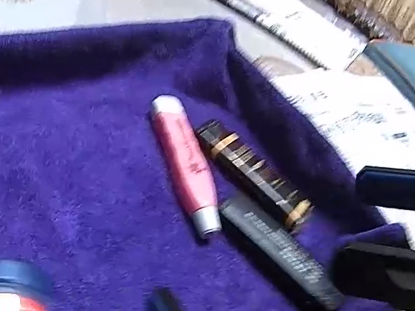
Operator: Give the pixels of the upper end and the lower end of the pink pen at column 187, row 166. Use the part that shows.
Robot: column 159, row 96 and column 211, row 238
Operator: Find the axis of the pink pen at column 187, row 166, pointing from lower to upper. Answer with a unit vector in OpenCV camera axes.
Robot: x=-0.32, y=-0.77, z=0.56
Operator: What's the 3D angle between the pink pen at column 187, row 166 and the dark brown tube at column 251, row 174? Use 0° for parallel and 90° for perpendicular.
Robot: 31°.
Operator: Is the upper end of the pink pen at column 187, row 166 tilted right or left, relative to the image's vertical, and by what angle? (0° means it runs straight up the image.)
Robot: 20° left.
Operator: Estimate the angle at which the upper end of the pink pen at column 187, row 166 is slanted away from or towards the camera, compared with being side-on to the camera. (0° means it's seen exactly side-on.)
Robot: 35° away from the camera.
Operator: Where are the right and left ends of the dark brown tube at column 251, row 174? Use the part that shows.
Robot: column 300, row 223 and column 199, row 126
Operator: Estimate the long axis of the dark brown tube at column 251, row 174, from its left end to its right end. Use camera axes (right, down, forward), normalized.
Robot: x=0.73, y=0.65, z=-0.24
